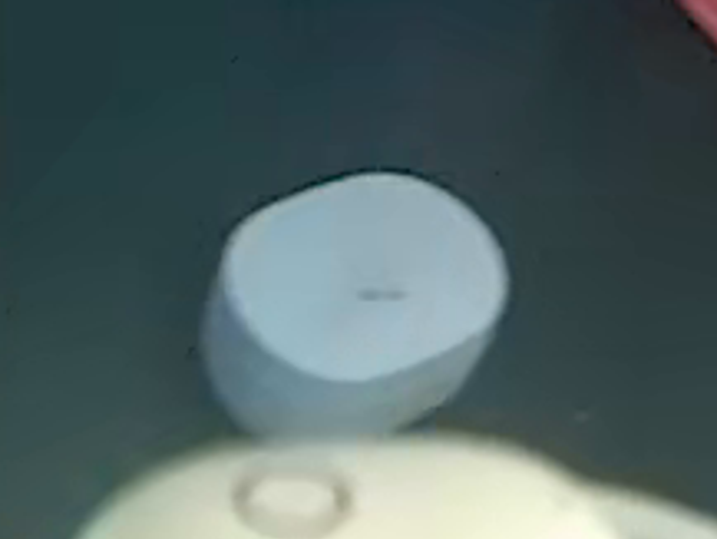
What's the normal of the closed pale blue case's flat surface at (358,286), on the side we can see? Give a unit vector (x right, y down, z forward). (0.32, -0.61, -0.73)
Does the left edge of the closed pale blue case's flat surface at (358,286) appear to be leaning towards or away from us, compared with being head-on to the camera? towards
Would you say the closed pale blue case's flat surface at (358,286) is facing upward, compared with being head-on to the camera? yes
